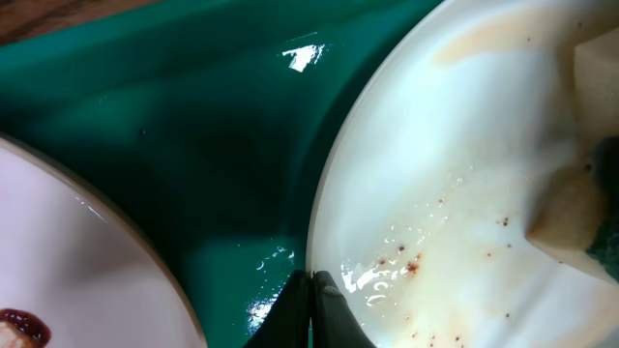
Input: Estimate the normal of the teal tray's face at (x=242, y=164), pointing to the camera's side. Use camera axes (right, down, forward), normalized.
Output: x=0.12, y=0.24, z=-0.96
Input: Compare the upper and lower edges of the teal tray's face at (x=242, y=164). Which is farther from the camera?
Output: lower
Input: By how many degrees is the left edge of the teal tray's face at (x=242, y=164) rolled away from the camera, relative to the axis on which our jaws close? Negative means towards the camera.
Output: -7
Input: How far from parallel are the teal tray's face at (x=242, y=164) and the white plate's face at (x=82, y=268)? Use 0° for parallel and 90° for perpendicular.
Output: 3°
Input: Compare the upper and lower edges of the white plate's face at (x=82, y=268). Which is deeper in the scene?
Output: lower
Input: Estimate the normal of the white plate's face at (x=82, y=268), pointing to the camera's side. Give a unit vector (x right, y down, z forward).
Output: x=0.17, y=0.25, z=-0.95
